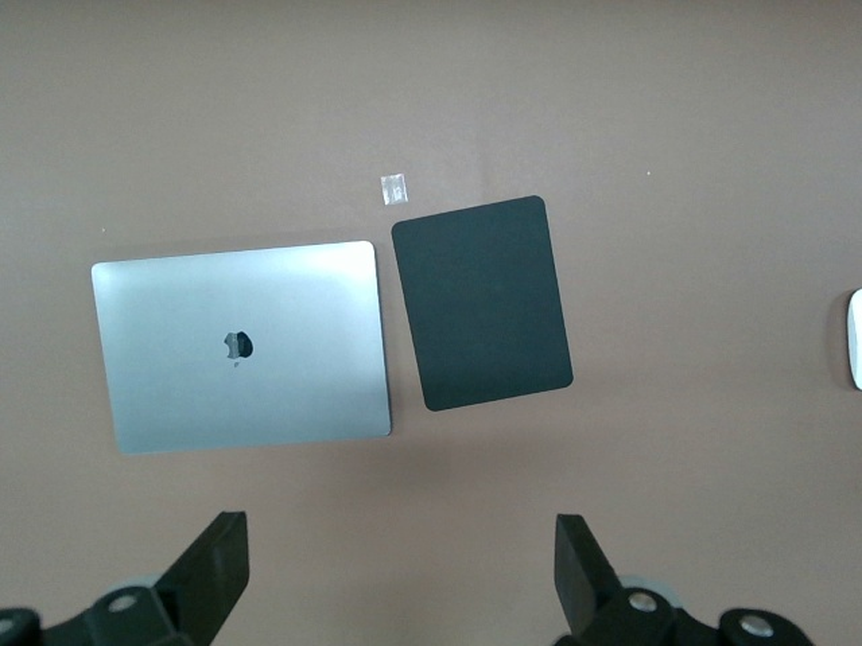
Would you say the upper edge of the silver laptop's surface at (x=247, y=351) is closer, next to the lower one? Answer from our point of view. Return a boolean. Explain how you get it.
Normal (right, down, forward): x=-0.02, y=0.10, z=-0.99
Result: true

